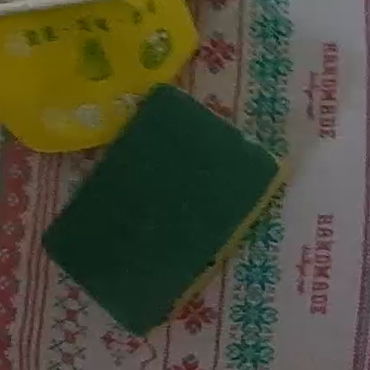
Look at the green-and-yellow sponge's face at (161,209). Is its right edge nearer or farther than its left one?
Nearer

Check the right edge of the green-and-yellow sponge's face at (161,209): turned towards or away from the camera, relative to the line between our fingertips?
Towards

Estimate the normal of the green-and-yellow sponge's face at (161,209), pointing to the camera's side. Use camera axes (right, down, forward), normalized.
[-0.30, -0.05, -0.95]

